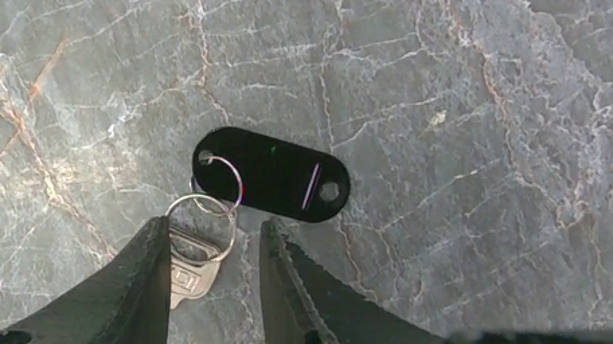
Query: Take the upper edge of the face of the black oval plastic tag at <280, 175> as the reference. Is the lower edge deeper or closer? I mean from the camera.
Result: deeper
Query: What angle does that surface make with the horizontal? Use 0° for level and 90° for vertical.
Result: 2°
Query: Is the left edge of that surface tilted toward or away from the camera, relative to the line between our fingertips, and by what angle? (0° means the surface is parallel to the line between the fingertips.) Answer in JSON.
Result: {"direction": "toward", "degrees": 2}
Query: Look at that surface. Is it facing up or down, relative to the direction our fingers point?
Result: up
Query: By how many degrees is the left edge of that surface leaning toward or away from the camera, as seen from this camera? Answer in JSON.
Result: {"direction": "toward", "degrees": 8}
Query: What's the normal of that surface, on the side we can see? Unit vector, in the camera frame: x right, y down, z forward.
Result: (0.18, 0.19, -0.97)
